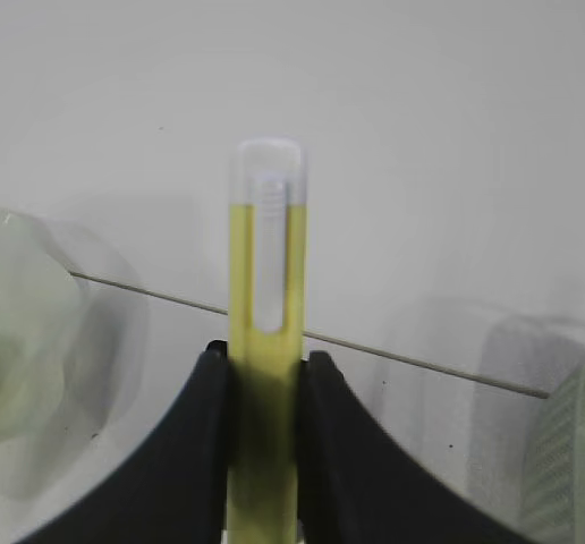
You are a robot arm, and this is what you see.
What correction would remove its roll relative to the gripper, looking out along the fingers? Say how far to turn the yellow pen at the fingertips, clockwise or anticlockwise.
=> 0°.
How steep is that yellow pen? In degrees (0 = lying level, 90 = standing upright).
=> 33°.
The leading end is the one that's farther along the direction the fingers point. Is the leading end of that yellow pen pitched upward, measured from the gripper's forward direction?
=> Yes.
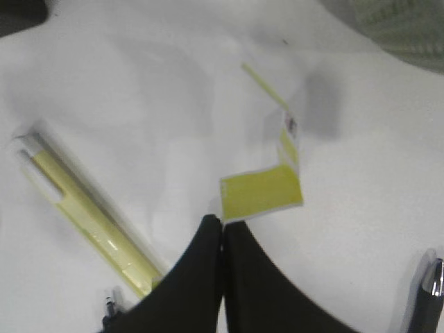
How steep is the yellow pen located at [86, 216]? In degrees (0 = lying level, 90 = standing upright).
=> 0°.
